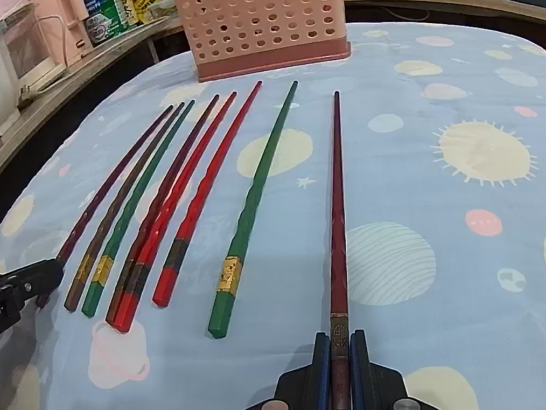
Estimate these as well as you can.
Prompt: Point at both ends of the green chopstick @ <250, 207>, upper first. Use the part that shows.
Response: <296, 81> and <214, 337>

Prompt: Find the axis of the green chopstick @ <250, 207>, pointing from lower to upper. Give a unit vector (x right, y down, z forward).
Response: (0.18, -0.69, 0.70)

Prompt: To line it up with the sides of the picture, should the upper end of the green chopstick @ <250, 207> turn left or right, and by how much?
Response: turn it 18° left

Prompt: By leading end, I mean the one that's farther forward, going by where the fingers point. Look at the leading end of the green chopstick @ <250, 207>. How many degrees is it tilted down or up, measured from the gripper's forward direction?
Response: 38° up

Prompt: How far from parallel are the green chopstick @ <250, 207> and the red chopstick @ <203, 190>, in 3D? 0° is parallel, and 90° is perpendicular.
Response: 1°

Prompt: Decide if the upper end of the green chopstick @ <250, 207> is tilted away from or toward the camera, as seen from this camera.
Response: away from the camera

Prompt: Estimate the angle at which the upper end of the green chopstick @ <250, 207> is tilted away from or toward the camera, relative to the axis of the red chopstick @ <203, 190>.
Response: 1° away from the camera

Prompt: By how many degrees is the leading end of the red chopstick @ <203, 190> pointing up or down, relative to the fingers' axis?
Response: 39° up

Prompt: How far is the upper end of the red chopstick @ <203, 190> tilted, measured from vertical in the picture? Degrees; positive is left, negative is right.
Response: -25

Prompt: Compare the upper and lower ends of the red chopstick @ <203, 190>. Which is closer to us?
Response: the lower end

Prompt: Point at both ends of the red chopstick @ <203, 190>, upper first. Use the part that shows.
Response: <261, 81> and <158, 305>

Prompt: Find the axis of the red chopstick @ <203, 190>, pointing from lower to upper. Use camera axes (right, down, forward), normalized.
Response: (0.17, -0.70, 0.69)

